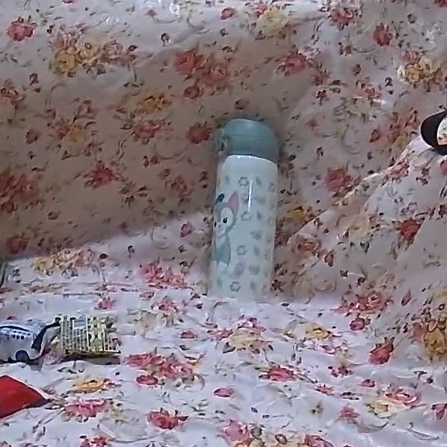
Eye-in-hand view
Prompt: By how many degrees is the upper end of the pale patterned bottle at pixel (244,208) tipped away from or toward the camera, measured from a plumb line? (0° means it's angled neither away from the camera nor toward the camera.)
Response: 22° away

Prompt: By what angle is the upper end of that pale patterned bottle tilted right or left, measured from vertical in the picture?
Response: 4° right

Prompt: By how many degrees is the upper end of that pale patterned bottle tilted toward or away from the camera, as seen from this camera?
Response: 11° away

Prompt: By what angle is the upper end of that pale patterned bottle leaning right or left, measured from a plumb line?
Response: 1° right

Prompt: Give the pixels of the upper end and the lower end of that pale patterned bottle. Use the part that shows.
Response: (249,117) and (237,299)

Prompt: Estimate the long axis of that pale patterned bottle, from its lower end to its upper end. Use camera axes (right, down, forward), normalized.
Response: (0.10, -0.98, 0.15)

